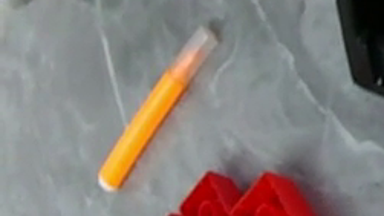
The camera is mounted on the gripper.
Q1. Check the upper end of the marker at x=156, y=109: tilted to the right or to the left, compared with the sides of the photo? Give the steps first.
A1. Ends: upper x=213, y=29; lower x=104, y=189
Result: to the right

